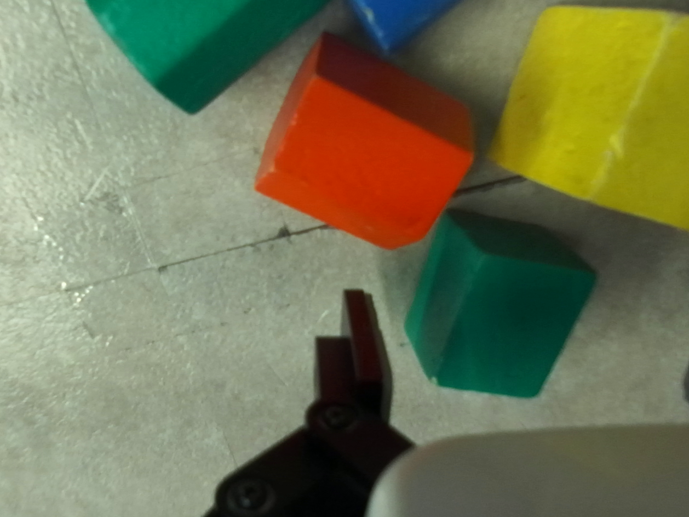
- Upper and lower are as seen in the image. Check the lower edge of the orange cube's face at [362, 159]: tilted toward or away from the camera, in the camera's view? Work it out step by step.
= Normal (right, down, forward): [0.10, 0.44, -0.89]
Result: away
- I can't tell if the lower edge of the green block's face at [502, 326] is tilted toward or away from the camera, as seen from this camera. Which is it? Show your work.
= Normal (right, down, forward): [0.08, 0.39, -0.92]
Result: away
